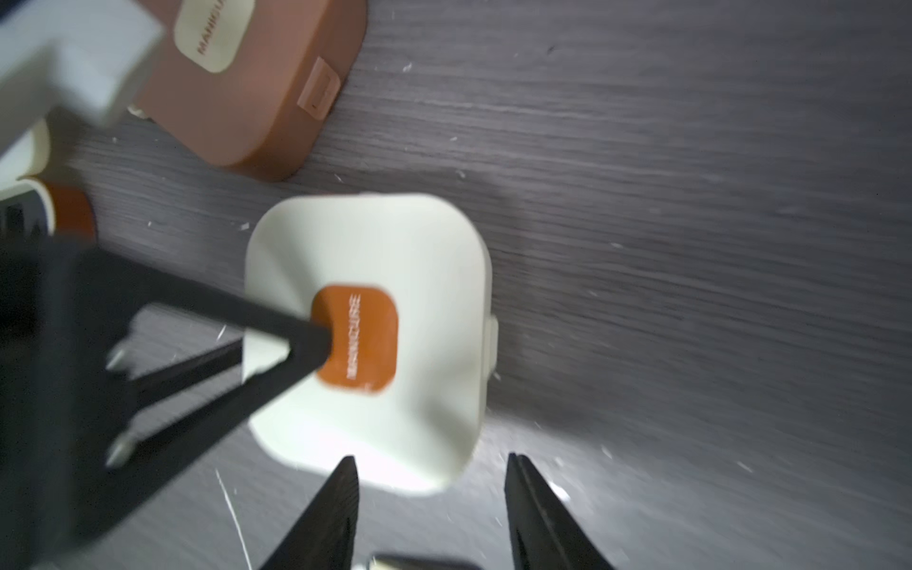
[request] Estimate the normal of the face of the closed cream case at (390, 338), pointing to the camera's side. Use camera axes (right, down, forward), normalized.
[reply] x=-0.20, y=0.01, z=-0.98
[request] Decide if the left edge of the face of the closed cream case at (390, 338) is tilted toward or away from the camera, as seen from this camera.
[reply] away
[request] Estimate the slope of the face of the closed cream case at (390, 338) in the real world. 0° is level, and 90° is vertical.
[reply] 3°
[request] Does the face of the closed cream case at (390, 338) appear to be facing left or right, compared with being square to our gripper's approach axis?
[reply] left
